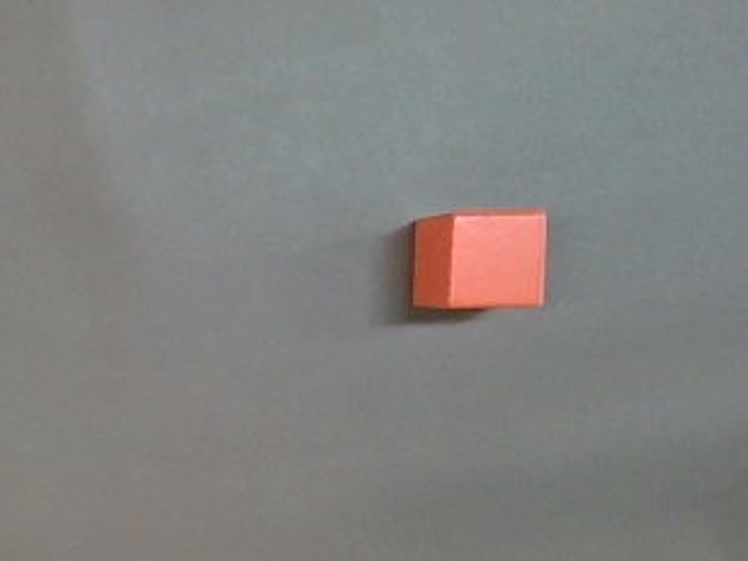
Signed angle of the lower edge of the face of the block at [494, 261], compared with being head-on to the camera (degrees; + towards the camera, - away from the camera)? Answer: 4
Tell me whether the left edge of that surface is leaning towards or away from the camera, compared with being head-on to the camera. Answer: towards
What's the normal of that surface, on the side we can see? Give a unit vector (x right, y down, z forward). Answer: x=0.34, y=-0.05, z=-0.94
